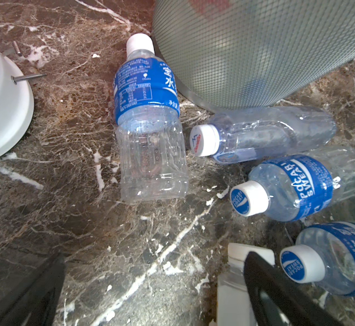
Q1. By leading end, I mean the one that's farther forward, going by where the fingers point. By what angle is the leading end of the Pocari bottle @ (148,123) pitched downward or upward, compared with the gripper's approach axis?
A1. Up by 55°

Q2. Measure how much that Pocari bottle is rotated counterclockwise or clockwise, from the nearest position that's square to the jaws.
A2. CCW by 11°

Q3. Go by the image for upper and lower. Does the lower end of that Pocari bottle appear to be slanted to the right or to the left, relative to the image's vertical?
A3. Right

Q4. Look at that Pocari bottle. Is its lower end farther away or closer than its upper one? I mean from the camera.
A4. Closer

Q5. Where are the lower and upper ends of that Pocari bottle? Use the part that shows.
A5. (160,201) and (134,34)

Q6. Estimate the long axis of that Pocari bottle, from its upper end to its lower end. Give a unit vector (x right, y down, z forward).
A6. (0.18, 0.98, -0.09)

